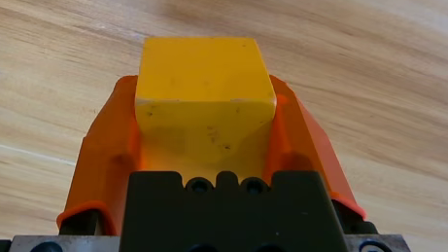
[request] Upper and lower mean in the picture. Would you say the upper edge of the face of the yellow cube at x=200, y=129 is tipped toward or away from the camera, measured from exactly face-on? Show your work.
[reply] Normal (right, down, forward): x=0.06, y=0.66, z=-0.75
Result: toward the camera
